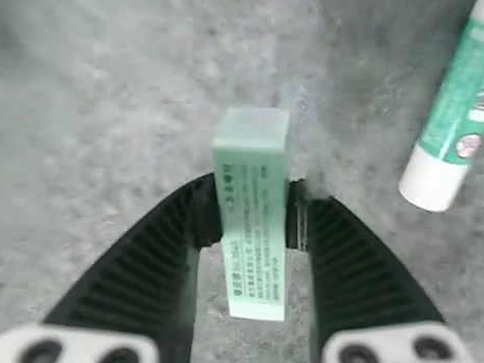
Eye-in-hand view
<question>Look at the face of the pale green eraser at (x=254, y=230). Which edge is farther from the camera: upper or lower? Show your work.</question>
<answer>Normal (right, down, forward): x=-0.14, y=0.61, z=-0.78
Result: lower</answer>
